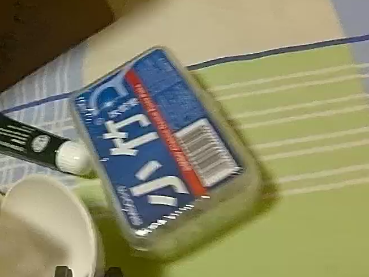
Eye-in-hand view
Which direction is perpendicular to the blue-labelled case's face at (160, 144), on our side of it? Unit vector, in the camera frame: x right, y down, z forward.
x=-0.23, y=-0.48, z=-0.85
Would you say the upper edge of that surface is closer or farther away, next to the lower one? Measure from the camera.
farther away
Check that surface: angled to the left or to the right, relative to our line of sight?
to the left
